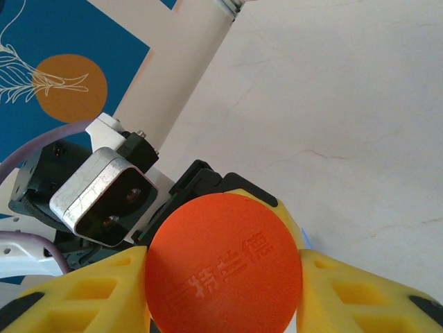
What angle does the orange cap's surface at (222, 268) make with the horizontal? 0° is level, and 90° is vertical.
39°
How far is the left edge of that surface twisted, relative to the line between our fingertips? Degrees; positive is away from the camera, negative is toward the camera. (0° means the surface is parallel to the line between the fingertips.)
2
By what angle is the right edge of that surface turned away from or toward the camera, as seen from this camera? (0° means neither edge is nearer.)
2° toward
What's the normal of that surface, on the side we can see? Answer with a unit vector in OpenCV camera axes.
(-0.04, -0.40, -0.91)
